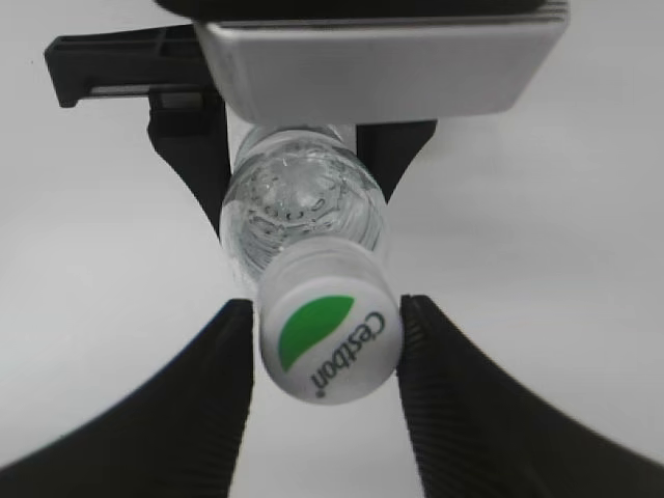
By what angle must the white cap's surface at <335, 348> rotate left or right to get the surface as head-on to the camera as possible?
turn it left by 8°

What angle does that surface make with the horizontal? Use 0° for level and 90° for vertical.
1°

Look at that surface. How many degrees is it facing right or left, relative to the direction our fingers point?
right by 5°

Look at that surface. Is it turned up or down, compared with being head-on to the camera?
down

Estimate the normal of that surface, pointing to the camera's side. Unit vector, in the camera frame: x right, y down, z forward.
(0.11, 0.33, -0.94)

